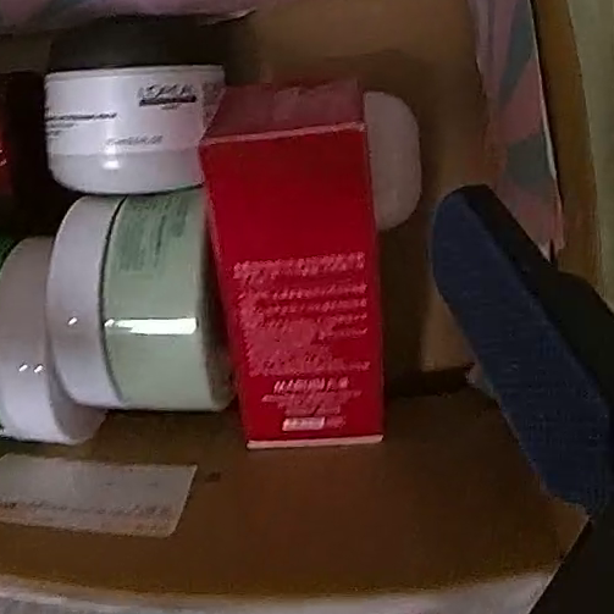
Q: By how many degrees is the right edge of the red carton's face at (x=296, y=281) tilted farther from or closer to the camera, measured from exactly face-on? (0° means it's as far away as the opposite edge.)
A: 3° closer to the camera
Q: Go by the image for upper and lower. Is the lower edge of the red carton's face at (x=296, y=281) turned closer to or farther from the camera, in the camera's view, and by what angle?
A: 32° farther from the camera
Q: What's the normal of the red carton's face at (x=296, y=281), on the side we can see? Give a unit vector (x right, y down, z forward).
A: (-0.04, 0.55, -0.83)
